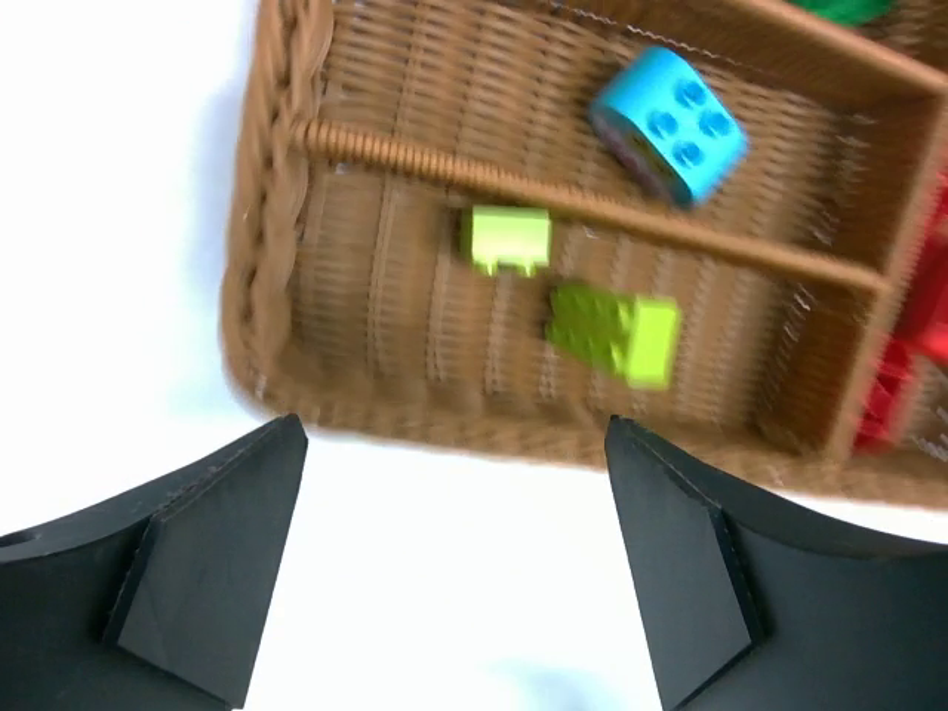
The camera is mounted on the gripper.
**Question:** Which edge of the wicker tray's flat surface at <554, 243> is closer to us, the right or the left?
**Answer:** the left edge

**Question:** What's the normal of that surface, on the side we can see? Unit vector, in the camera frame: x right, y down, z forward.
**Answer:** (0.20, 0.21, -0.96)

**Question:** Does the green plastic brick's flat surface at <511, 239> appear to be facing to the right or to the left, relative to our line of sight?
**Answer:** to the right

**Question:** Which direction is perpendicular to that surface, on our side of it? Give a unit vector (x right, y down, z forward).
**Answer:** (0.15, 0.25, -0.96)

